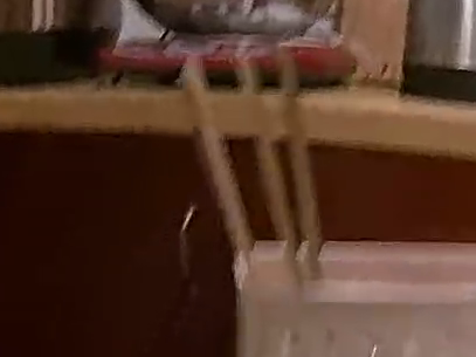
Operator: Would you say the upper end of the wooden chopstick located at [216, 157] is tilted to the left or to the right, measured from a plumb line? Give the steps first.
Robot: Ends: upper [186, 58]; lower [246, 256]
Axis, lower to upper (right, down, forward): [-0.29, -0.95, 0.05]
Up: [0.03, -0.98, -0.18]
Result: Left.
